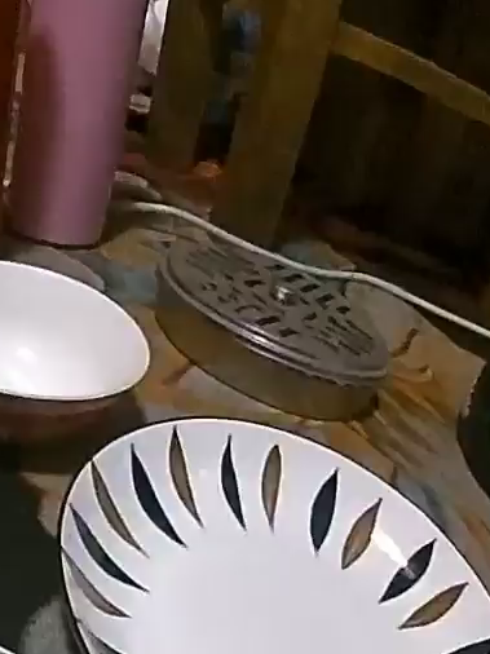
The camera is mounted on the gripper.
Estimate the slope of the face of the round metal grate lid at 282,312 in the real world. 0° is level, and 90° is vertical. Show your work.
Normal (right, down, forward): (0.35, -0.85, -0.41)
Up: (0.36, -0.83, -0.42)
Result: 1 deg
